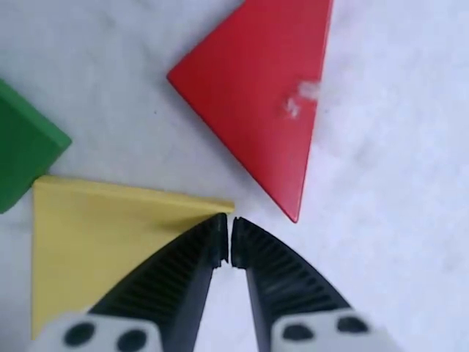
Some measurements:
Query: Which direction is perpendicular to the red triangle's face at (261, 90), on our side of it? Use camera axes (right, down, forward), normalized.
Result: (0.00, 0.29, -0.96)
